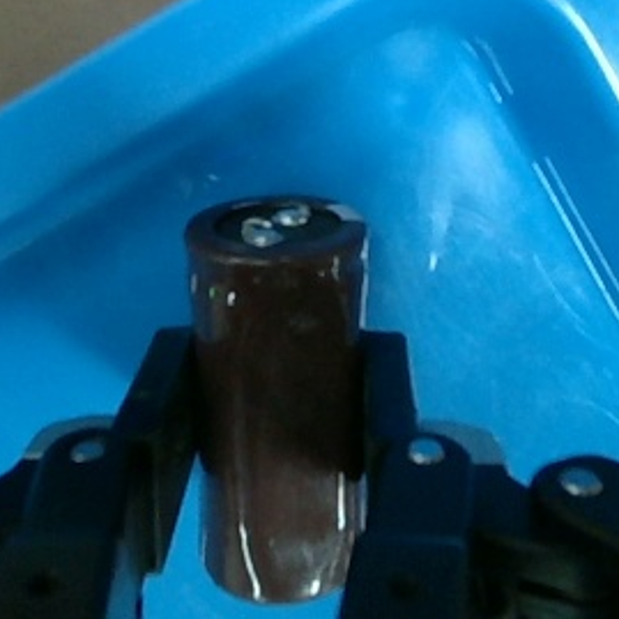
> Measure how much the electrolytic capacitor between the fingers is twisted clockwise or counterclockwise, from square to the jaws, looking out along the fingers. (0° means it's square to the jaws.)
CW by 1°
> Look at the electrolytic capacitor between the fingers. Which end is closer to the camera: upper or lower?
Upper
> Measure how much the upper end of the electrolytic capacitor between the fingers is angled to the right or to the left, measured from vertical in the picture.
0°
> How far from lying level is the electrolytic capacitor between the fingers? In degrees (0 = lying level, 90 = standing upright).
1°
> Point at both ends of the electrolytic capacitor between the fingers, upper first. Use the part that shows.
column 282, row 196 and column 285, row 603
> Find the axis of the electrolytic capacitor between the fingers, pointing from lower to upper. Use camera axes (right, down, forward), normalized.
[0.00, -0.91, -0.41]
